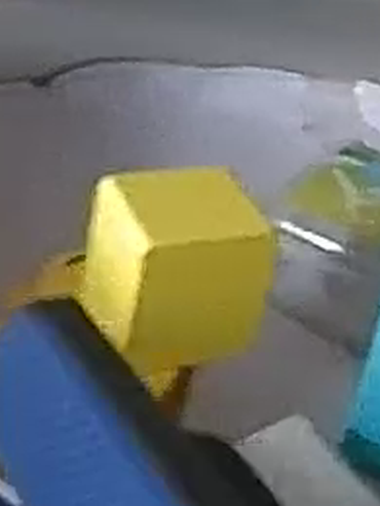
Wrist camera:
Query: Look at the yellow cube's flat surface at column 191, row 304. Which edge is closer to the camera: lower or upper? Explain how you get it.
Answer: Normal (right, down, forward): x=0.40, y=0.50, z=-0.77
Result: Upper
